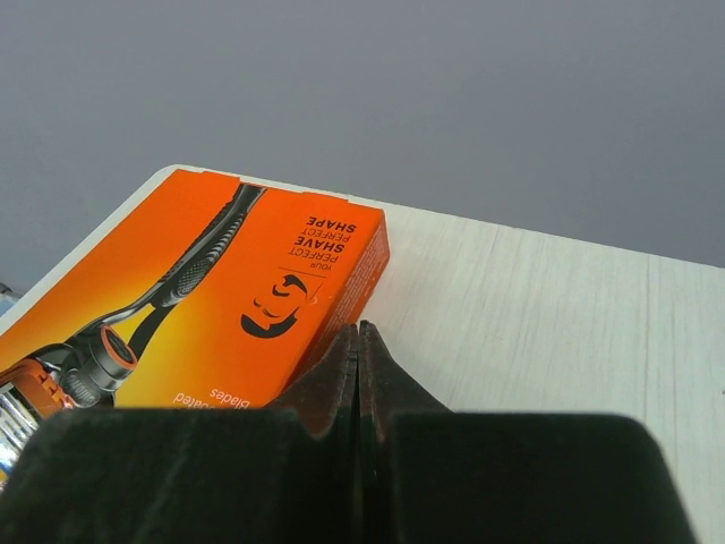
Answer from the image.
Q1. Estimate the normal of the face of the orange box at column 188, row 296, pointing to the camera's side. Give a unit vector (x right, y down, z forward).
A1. (-0.11, -0.63, -0.77)

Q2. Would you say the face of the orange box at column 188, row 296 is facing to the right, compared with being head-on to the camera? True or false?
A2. False.

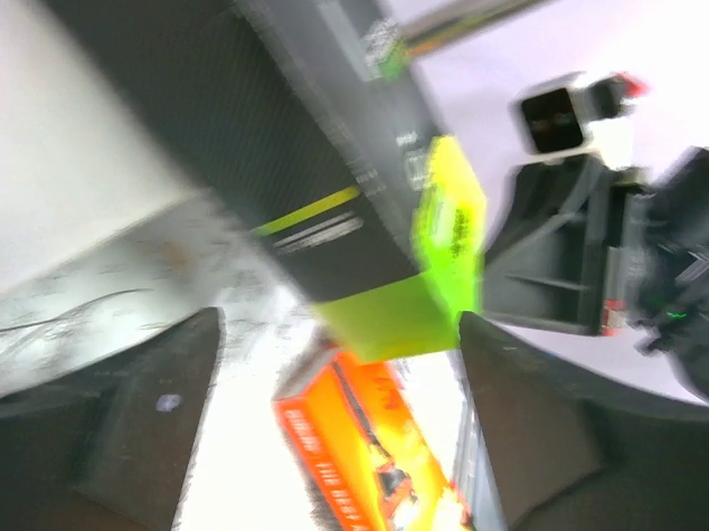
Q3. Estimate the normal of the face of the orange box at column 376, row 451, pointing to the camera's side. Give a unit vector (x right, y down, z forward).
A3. (0.79, -0.34, -0.51)

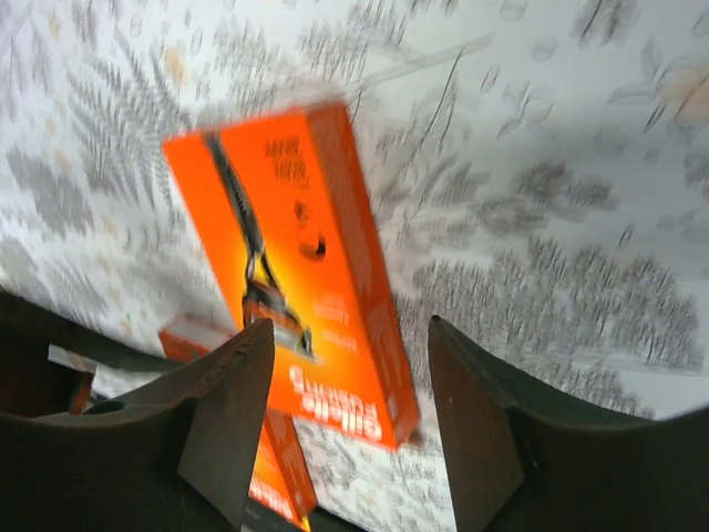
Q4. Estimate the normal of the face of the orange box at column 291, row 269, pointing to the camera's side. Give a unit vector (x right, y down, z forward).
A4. (-0.56, 0.46, -0.69)

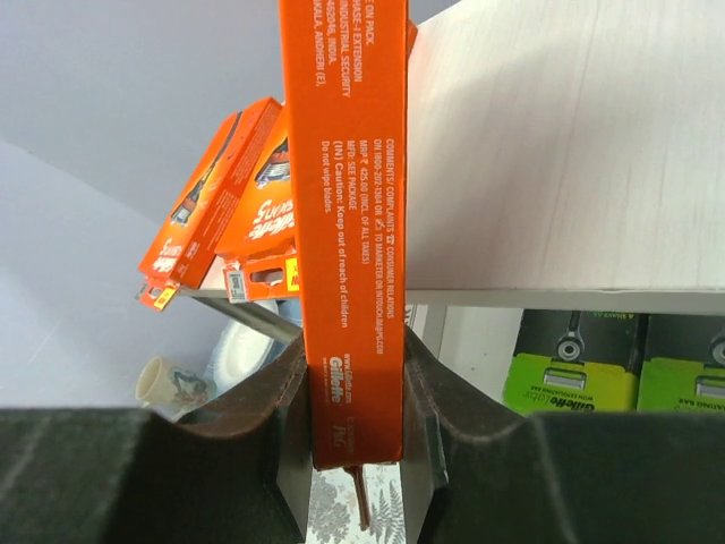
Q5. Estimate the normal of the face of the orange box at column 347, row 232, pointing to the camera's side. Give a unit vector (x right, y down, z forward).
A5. (0.04, 0.33, -0.94)

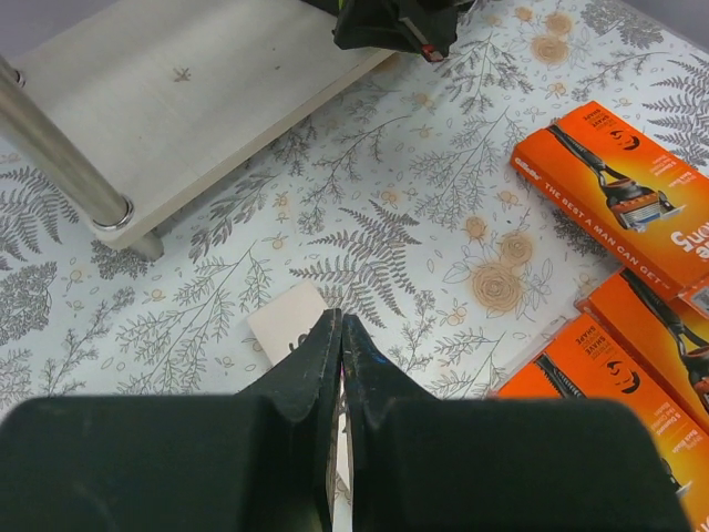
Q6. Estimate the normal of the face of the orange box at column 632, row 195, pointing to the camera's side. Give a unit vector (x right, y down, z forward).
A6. (-0.07, -0.49, -0.87)

